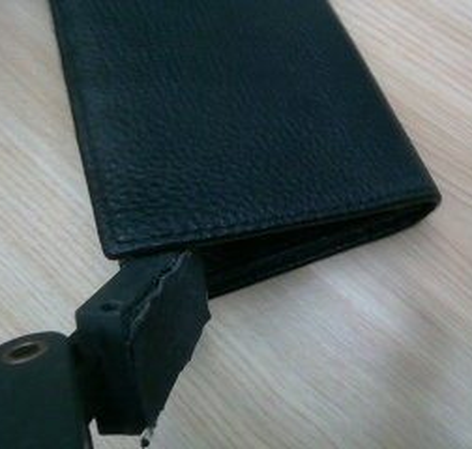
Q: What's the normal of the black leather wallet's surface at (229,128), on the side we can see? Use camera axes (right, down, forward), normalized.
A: x=0.01, y=-0.43, z=-0.90
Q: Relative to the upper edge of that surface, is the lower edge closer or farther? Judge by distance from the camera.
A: Closer
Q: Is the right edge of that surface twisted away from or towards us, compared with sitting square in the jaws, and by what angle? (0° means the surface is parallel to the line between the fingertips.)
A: Away from us by 11 degrees
